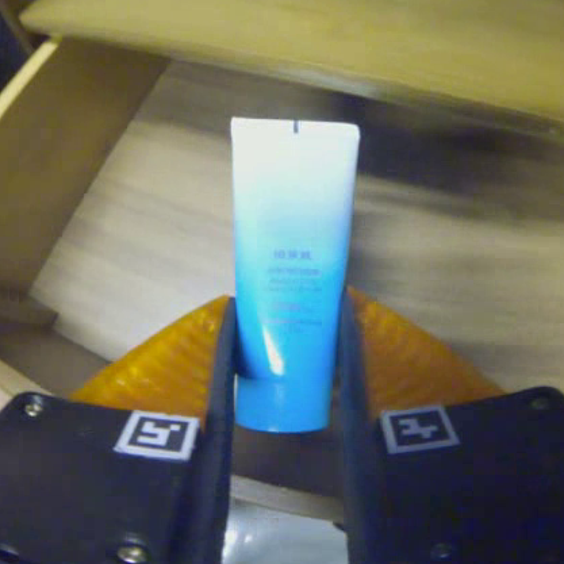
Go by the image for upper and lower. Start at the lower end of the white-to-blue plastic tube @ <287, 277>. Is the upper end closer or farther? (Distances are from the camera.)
Closer.
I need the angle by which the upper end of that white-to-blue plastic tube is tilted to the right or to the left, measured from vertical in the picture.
2 degrees to the right.
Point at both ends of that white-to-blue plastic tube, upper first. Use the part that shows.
<294, 120> and <280, 431>
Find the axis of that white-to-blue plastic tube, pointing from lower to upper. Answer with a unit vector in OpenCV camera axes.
[0.03, -0.95, -0.30]
